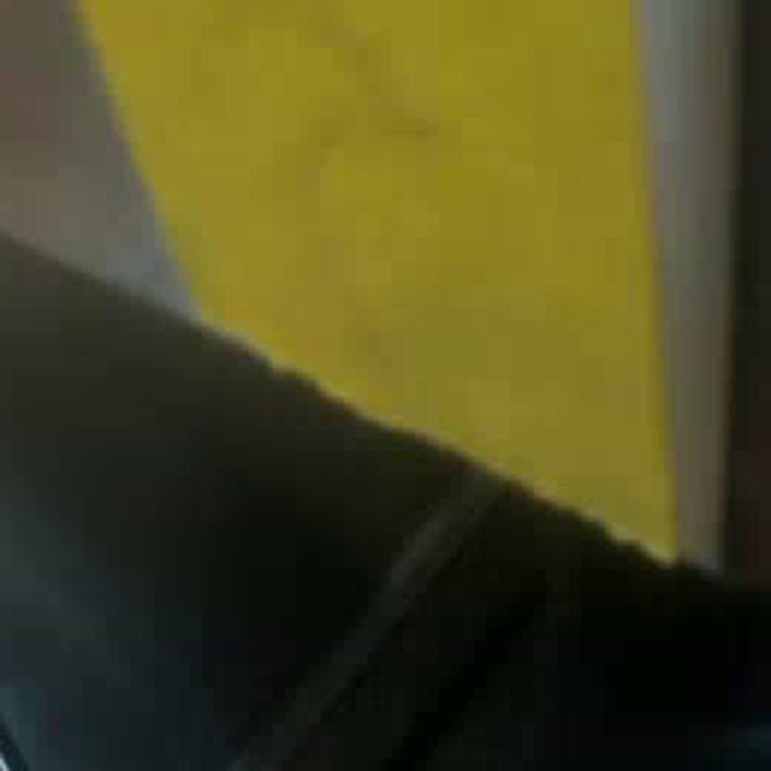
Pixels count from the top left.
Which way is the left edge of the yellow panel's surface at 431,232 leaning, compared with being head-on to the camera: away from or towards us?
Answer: Away.
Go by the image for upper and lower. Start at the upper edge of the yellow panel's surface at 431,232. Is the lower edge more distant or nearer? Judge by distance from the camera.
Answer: More distant.
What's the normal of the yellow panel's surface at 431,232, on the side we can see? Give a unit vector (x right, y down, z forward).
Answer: [-0.54, 0.65, -0.53]
